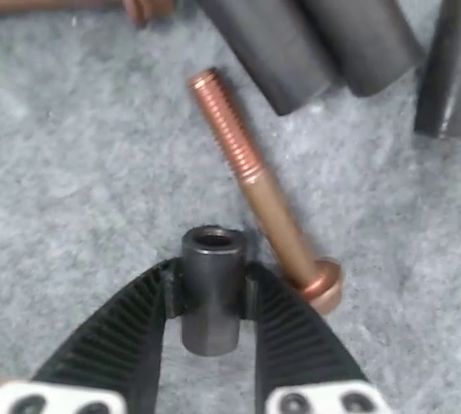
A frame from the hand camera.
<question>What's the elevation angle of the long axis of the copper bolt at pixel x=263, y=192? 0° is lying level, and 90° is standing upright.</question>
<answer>2 degrees</answer>
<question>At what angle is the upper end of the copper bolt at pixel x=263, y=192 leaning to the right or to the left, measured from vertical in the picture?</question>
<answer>To the left by 28 degrees</answer>
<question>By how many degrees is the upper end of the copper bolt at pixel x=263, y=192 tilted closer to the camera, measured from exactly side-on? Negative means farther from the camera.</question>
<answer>19</answer>
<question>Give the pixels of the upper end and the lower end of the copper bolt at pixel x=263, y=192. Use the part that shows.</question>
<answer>x=199, y=73 and x=328, y=312</answer>
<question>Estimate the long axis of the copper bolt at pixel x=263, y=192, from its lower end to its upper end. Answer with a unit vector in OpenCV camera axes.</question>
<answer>[-0.48, -0.83, -0.28]</answer>
